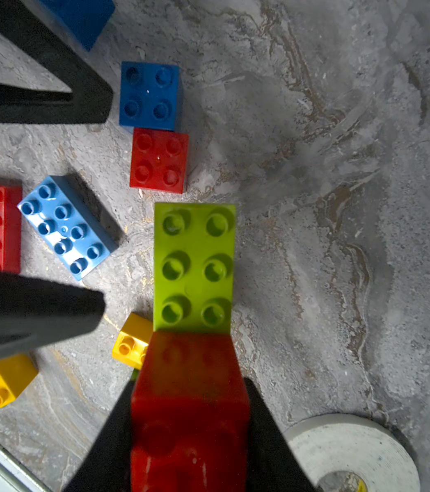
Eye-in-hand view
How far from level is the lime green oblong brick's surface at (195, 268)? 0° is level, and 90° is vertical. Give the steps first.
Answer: Normal (right, down, forward): (0.08, 0.10, -0.99)
Up: (0.04, 0.20, -0.98)
Result: 6 degrees
